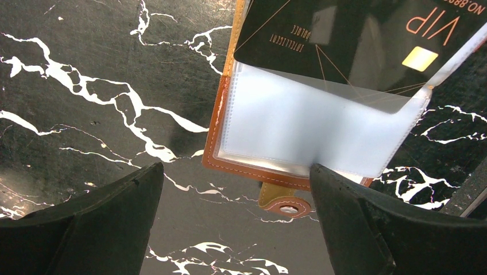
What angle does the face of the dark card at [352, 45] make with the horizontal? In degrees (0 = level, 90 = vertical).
2°
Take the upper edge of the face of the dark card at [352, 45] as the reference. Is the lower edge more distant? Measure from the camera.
yes
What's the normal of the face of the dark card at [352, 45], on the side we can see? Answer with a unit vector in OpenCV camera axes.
x=-0.08, y=0.47, z=-0.88
